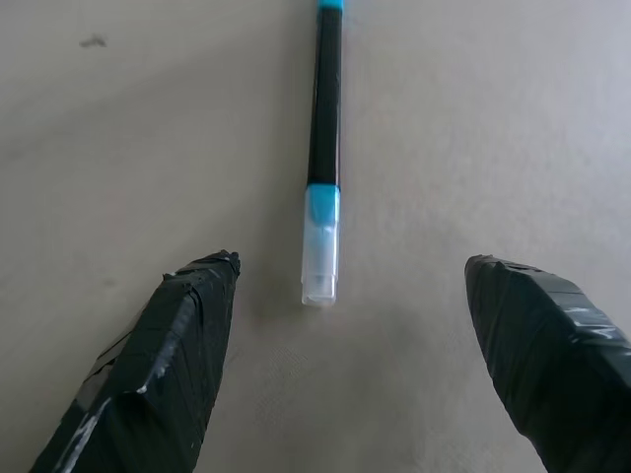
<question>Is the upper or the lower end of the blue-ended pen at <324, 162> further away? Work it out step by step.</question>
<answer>Ends: upper <330, 0>; lower <319, 305>
Axis, lower to upper (right, down, forward): x=0.04, y=-0.90, z=0.44
Result: The upper end</answer>
